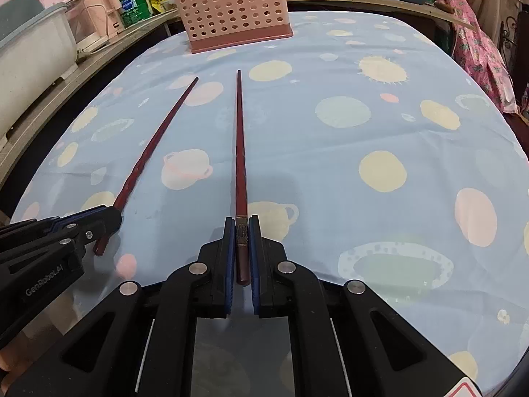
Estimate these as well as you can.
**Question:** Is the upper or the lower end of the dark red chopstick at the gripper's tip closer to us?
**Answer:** lower

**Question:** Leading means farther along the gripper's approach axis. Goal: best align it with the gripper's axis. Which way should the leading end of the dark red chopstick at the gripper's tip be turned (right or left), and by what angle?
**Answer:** turn it right by 2 deg

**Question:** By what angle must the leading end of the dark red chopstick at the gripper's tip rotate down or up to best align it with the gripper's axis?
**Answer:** turn it down by 32 deg

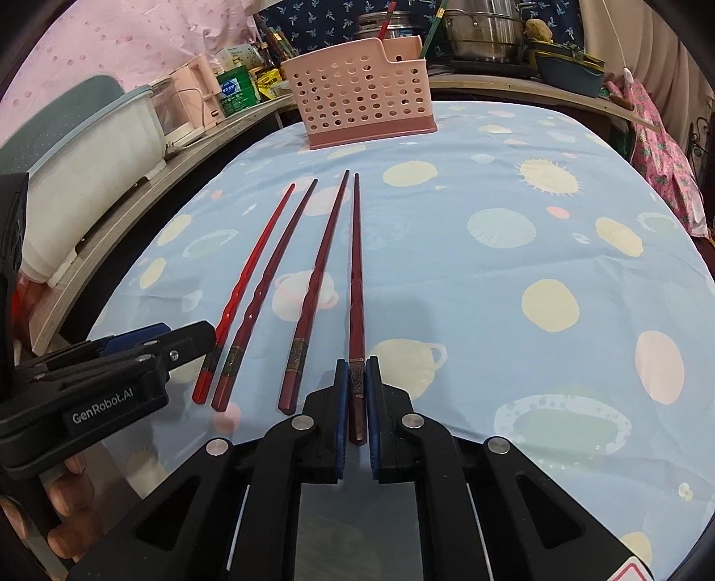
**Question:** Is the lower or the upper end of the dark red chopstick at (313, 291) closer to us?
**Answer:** lower

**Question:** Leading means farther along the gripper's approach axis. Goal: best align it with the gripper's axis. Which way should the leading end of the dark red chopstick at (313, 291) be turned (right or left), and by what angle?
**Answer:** turn it left by 7 deg

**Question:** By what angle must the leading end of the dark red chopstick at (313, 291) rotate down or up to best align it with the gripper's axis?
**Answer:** turn it down by 37 deg

